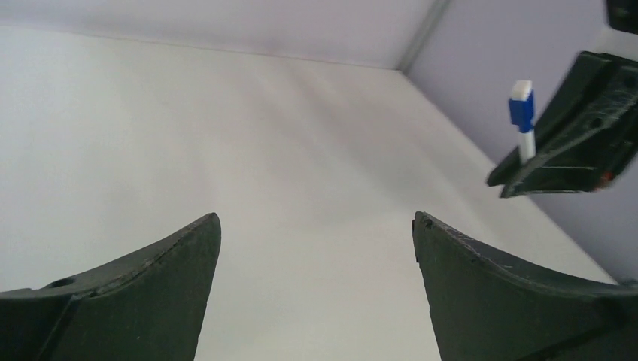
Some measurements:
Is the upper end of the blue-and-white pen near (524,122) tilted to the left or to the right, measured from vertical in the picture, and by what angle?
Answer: 7° left.
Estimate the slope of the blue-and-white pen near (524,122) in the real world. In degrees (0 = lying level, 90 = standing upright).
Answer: 39°.
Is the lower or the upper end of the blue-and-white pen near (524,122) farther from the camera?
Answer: Lower.
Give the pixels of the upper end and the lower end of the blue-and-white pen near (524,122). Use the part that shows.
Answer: (519,80) and (529,163)
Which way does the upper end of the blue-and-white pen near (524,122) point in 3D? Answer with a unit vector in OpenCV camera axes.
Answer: [-0.51, -0.55, -0.67]
